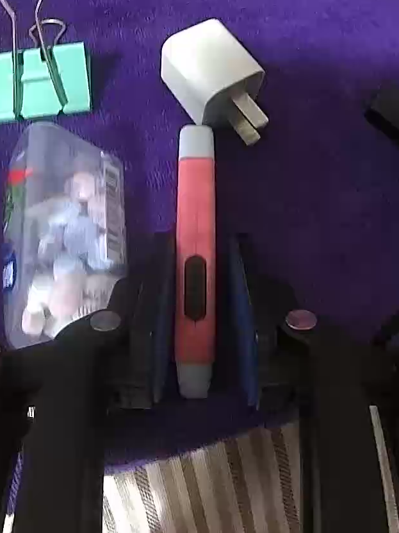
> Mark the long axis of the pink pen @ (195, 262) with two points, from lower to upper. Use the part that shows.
(195, 398) and (196, 125)
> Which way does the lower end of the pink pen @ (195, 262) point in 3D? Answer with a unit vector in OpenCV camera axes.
[0.00, 0.99, -0.16]
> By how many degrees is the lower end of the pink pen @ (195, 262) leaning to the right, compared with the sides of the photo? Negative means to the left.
0
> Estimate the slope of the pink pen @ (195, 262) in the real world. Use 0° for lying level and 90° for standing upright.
1°
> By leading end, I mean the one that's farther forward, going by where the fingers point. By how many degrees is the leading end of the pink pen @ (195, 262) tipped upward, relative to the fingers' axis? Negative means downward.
47
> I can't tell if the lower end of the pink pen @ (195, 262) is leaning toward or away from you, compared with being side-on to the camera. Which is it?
toward
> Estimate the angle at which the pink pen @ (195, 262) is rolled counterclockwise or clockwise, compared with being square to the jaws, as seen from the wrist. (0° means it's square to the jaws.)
0°
